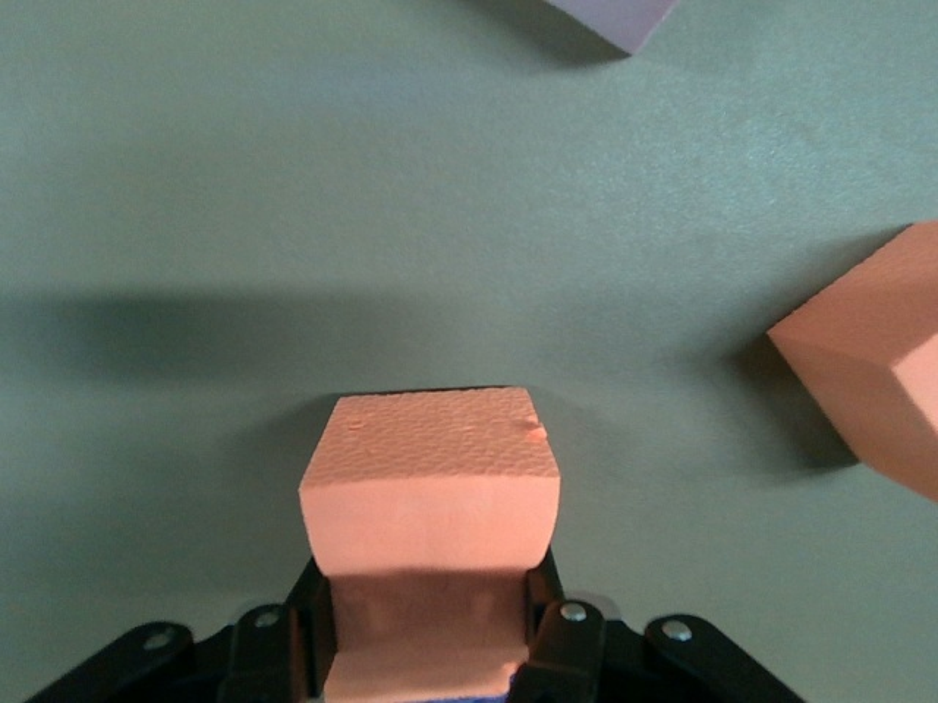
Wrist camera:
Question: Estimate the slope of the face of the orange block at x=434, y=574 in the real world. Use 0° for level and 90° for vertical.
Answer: 9 degrees

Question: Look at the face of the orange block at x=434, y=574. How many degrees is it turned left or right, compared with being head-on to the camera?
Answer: right by 1 degree

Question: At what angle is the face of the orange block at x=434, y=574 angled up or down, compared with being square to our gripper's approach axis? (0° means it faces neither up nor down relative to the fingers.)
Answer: down by 12 degrees

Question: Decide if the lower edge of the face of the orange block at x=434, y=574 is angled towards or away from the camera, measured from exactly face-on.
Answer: away

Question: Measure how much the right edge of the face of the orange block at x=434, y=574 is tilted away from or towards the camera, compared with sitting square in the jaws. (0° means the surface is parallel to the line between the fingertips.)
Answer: away by 4 degrees

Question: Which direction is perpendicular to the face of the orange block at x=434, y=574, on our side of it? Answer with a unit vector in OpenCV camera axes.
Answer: [0.07, 0.31, -0.95]

